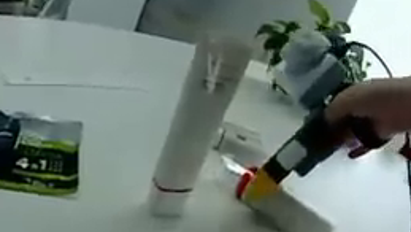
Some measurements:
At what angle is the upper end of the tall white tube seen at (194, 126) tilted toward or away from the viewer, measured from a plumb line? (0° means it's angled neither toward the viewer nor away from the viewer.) Away by 2°.
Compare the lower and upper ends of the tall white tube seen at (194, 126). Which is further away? Lower.
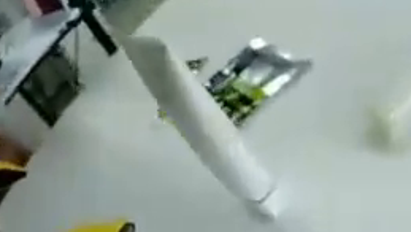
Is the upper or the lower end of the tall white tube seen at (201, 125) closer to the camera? Upper.
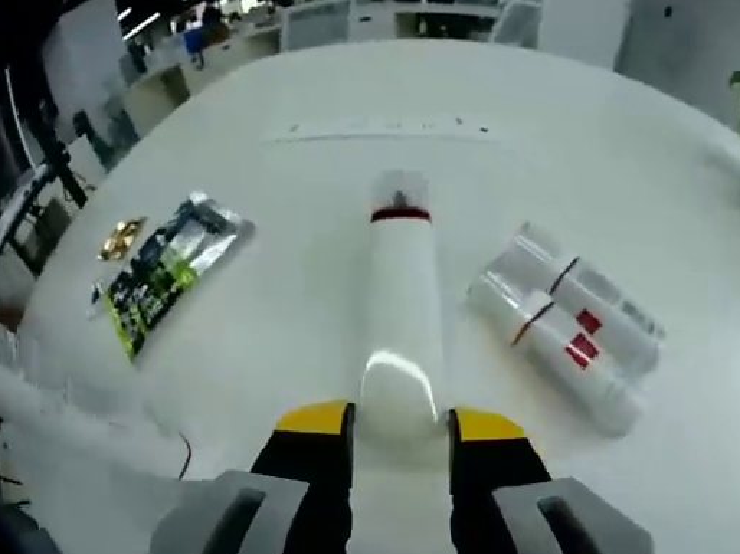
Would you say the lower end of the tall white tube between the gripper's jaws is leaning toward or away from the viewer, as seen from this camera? Toward.
